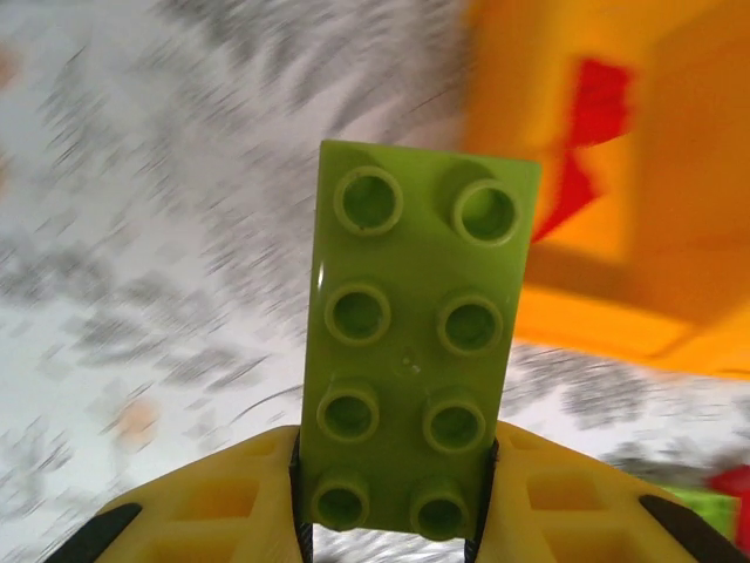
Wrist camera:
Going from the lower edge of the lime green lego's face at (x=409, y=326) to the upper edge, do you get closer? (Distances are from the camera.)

yes

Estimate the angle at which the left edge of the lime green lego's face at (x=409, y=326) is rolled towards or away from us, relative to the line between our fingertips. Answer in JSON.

{"direction": "away", "degrees": 1}

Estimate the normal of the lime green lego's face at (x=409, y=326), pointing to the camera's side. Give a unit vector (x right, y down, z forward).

(-0.03, 0.20, -0.98)

